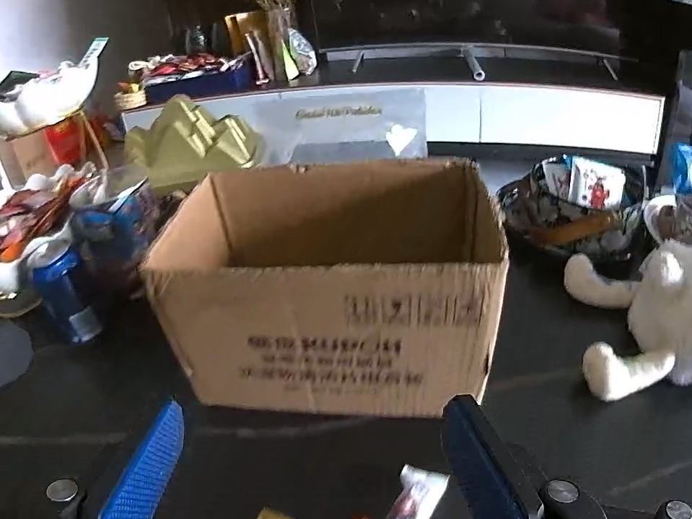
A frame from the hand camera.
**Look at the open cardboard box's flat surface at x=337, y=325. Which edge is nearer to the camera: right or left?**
The right edge.

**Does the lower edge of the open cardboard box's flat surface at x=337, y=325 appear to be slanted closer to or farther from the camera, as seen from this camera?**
Farther from the camera.

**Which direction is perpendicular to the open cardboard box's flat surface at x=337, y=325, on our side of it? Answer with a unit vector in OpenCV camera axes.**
[-0.12, 0.58, -0.81]

